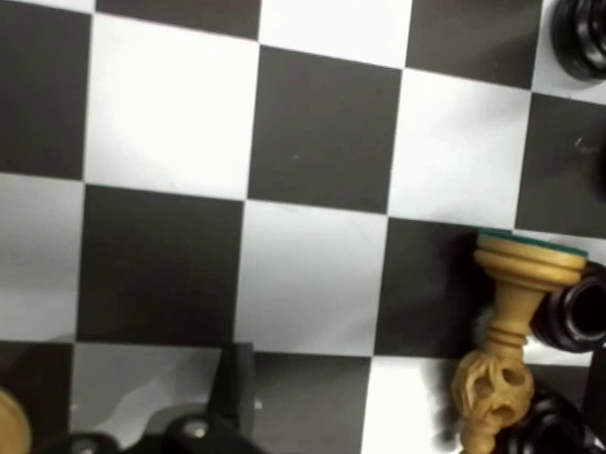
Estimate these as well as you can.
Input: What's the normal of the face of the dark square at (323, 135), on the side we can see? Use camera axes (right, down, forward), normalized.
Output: x=0.24, y=0.02, z=-0.97
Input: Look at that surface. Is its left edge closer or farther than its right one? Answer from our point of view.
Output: Closer
